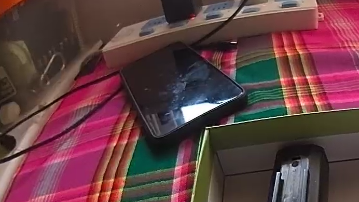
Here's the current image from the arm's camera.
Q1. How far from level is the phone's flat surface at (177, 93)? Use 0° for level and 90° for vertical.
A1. 1°

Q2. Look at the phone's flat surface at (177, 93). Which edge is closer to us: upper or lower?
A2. lower

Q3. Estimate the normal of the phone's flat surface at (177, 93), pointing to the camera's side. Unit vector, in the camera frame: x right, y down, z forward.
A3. (-0.31, -0.81, -0.49)

